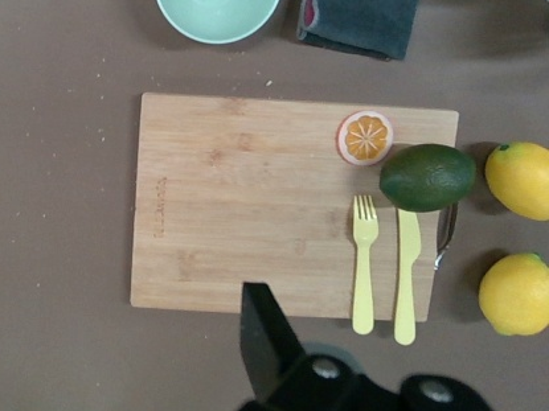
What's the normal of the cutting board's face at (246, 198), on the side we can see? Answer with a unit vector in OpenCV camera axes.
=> (0.24, 0.33, -0.91)
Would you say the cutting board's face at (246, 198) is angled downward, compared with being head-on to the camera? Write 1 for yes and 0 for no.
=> 1
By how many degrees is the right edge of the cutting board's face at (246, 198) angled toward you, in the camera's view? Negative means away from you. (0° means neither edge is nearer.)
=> -11
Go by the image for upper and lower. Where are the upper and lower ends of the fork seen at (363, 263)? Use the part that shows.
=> (365, 195) and (361, 334)
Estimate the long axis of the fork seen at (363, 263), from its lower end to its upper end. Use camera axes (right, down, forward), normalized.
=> (0.01, -0.92, -0.39)
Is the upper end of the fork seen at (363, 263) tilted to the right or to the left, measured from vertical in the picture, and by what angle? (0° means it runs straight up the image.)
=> Right by 2 deg.
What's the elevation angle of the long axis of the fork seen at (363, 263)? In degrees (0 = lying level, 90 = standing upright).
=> 3 deg.
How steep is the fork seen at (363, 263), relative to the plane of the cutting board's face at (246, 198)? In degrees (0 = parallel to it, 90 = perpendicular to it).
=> 3 deg.
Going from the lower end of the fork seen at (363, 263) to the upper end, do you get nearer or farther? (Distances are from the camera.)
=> Nearer.
